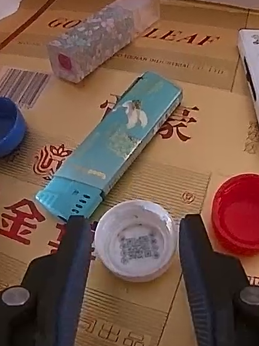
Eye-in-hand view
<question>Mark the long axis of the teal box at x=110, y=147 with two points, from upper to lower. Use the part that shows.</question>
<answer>x=169, y=78 and x=52, y=215</answer>
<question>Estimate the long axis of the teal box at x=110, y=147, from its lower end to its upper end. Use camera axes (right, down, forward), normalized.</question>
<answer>(0.59, -0.74, 0.31)</answer>
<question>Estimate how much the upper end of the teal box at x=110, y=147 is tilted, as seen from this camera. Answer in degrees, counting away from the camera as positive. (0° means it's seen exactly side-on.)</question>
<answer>21</answer>
